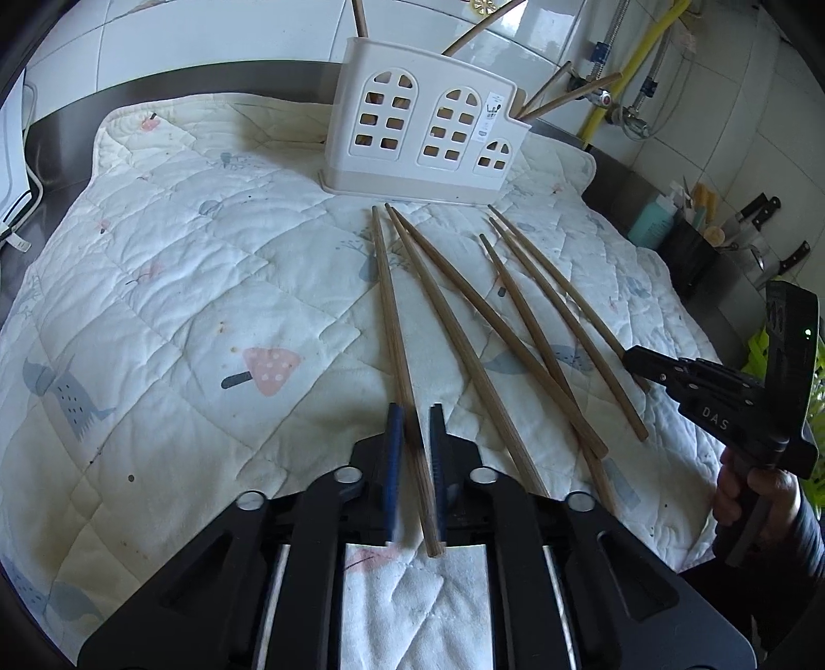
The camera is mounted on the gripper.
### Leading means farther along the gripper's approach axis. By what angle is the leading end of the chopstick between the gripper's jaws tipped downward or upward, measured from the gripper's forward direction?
Upward by 36 deg

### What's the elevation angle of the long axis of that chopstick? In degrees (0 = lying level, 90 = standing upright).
0 deg

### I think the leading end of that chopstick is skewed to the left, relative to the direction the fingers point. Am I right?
Yes

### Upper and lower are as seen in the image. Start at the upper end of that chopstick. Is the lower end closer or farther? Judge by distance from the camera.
Closer

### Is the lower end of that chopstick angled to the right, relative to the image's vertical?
Yes

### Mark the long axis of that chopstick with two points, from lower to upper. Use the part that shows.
(438, 556) and (372, 206)

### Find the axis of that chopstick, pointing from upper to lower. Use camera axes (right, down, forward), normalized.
[0.17, 0.77, -0.61]

